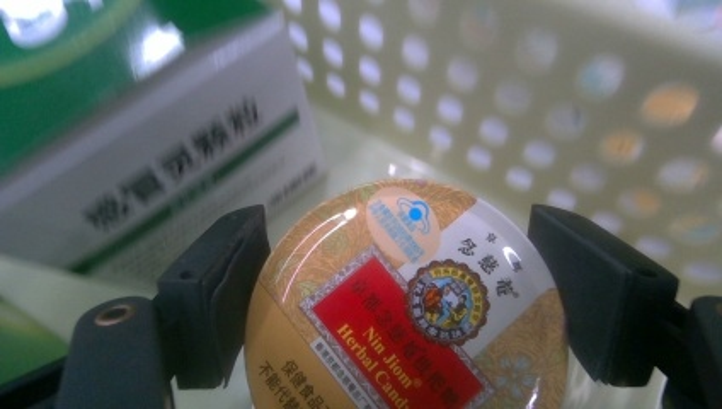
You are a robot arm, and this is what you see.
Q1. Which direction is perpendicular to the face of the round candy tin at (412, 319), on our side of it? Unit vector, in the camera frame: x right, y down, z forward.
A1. x=0.02, y=-0.17, z=-0.99

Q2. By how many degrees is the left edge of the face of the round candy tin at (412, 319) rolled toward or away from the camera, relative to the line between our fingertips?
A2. 1° toward

